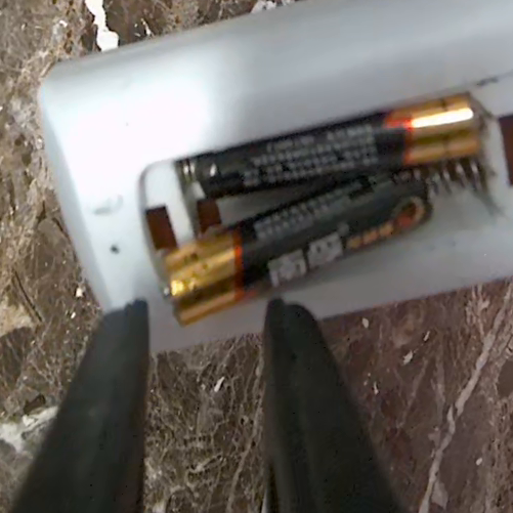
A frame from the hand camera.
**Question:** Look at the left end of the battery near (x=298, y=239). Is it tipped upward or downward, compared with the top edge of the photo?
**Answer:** down

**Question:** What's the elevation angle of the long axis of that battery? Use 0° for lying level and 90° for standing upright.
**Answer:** 13 degrees

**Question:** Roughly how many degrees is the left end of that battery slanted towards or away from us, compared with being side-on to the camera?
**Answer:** towards by 4 degrees

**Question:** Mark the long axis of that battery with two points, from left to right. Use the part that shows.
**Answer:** (x=167, y=293) and (x=430, y=185)

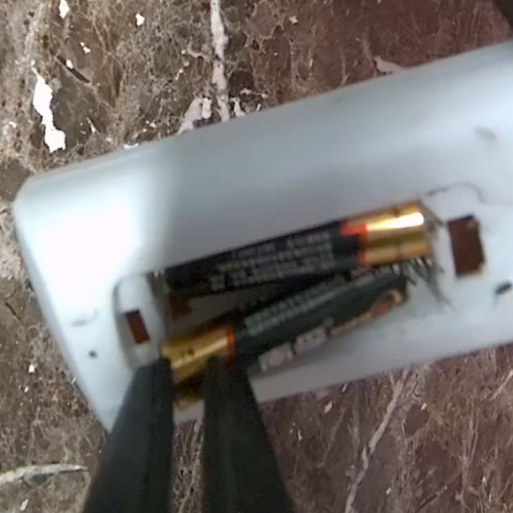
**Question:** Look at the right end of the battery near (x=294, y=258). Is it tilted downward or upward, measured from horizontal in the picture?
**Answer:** up

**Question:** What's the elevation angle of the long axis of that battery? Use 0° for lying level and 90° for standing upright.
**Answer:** 26 degrees

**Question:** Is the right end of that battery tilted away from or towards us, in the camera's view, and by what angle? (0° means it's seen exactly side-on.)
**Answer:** towards by 1 degree

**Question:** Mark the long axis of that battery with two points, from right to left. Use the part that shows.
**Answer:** (x=429, y=228) and (x=165, y=286)

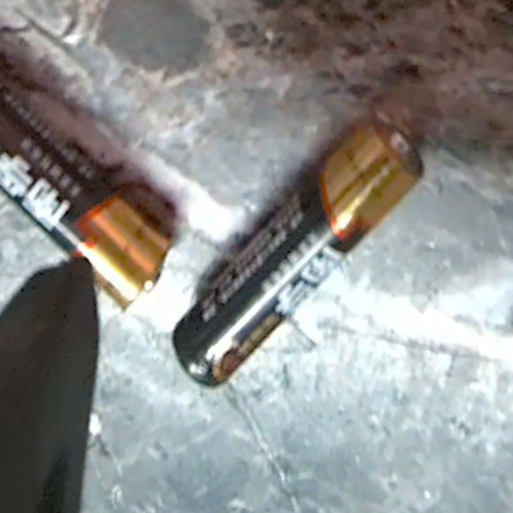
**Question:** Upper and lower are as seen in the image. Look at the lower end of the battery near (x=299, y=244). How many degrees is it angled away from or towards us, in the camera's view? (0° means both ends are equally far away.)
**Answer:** away by 29 degrees

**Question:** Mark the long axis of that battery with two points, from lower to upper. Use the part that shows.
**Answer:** (x=186, y=371) and (x=401, y=129)

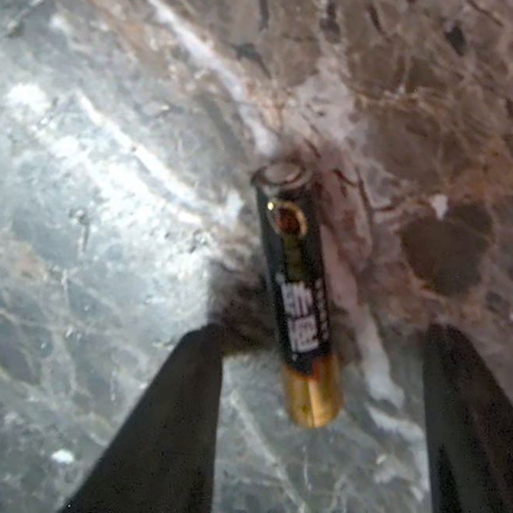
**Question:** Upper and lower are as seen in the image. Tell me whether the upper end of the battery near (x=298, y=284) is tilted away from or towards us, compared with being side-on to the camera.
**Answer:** towards

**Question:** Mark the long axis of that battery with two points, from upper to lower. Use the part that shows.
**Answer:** (x=281, y=161) and (x=318, y=428)

